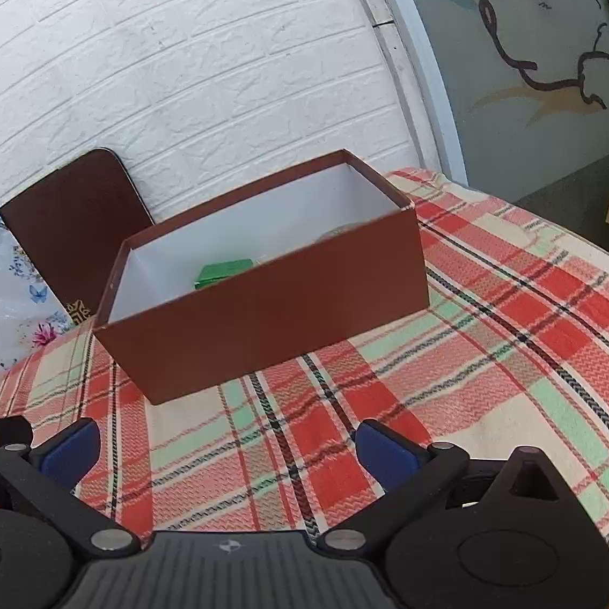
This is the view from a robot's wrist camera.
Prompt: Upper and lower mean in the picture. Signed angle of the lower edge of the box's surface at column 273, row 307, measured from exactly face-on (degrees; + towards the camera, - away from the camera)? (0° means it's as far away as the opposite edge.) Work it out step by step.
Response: Normal (right, down, forward): (0.21, 0.60, -0.77)
Result: -38

